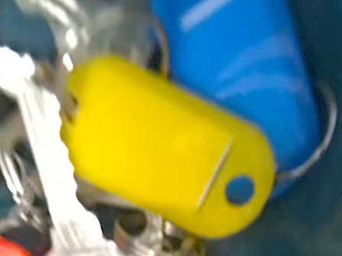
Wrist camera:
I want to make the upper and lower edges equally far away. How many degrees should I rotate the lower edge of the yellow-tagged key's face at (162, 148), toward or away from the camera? Turn it 6° toward the camera.
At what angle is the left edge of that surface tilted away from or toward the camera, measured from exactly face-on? 6° toward.
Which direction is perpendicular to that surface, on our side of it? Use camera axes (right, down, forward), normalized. x=0.12, y=0.07, z=-0.99
